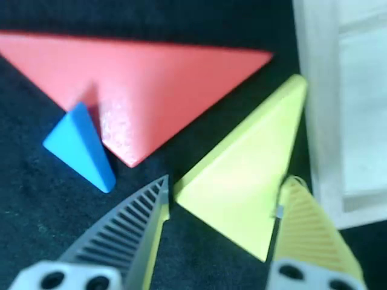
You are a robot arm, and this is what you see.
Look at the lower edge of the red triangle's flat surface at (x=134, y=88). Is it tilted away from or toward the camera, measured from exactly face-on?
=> away from the camera
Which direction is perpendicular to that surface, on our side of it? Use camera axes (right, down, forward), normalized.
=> [0.02, 0.46, -0.89]
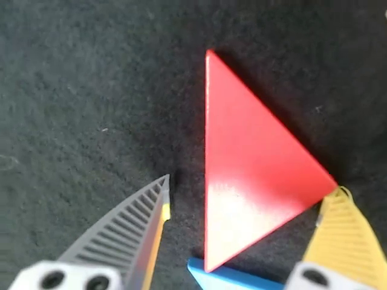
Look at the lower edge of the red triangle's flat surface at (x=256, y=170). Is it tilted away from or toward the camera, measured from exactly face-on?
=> away from the camera
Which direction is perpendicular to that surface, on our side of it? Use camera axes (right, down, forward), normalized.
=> [-0.13, 0.38, -0.91]
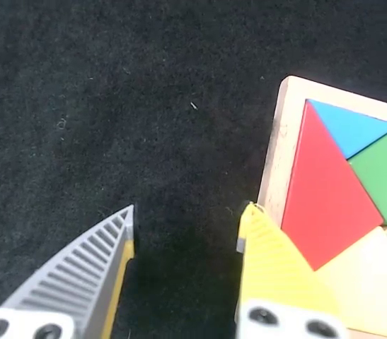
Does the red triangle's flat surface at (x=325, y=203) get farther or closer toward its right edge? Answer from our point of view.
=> farther
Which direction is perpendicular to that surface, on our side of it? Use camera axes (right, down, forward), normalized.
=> [0.22, -0.12, -0.97]
